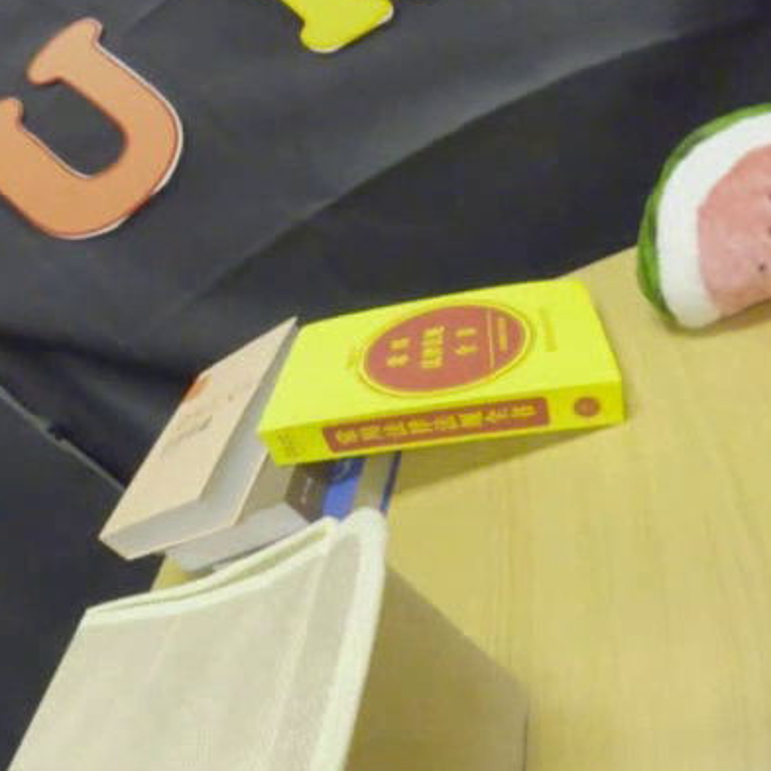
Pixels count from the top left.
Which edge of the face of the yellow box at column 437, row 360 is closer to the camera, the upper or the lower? the lower edge
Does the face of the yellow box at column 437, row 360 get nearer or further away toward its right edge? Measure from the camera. nearer
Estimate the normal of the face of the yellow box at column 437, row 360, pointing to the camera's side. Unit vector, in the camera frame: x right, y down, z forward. [-0.29, -0.79, -0.55]
